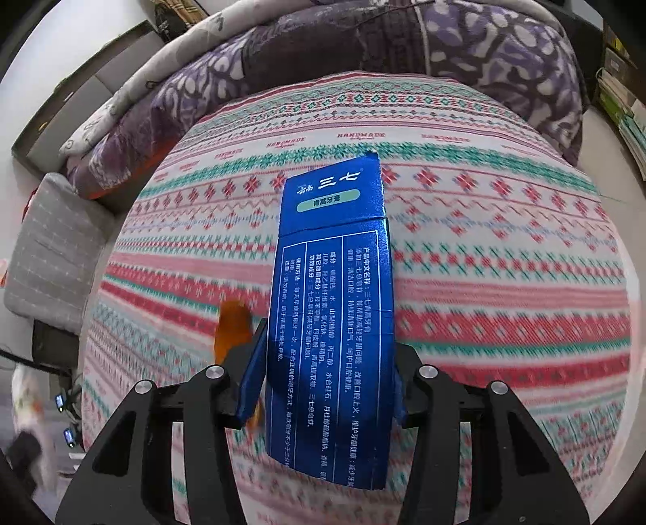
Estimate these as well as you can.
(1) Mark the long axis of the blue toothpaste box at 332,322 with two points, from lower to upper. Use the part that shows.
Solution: 322,490 and 339,151
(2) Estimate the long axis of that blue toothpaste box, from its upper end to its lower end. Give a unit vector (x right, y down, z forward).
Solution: [-0.05, 0.94, -0.34]
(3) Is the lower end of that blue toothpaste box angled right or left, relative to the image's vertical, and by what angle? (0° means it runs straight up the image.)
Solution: 3° left.
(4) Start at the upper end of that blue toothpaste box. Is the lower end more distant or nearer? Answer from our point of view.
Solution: Nearer.
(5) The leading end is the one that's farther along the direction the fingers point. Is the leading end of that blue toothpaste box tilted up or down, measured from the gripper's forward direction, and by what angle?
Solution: 56° up.
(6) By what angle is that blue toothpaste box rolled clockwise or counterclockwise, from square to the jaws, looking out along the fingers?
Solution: 4° clockwise.
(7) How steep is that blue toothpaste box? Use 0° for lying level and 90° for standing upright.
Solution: 1°.
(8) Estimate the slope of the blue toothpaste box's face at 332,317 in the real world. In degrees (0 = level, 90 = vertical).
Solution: 7°.
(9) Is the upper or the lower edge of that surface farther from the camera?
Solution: The upper edge.
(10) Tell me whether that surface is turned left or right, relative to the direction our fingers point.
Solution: Left.
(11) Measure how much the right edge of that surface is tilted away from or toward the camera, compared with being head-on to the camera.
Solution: 24° toward the camera.
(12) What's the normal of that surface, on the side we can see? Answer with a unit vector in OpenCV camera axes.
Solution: [-0.43, -0.33, -0.84]
